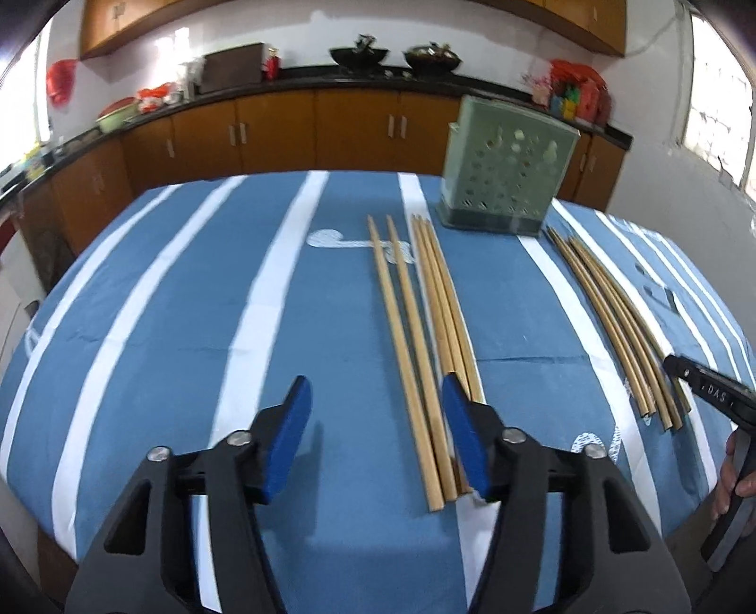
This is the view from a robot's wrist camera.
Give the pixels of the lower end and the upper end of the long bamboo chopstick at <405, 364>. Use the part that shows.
<437, 510> and <369, 216>

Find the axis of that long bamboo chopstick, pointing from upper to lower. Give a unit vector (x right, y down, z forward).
(0.14, 0.70, -0.70)

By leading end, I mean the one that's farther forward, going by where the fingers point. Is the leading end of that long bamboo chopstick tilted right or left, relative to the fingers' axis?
left

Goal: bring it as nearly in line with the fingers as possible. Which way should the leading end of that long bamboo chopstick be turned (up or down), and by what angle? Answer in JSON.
{"turn": "down", "degrees": 30}

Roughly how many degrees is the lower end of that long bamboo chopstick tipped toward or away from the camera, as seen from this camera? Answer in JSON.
{"direction": "toward", "degrees": 44}

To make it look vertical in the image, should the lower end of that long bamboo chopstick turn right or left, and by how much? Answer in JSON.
{"turn": "left", "degrees": 13}

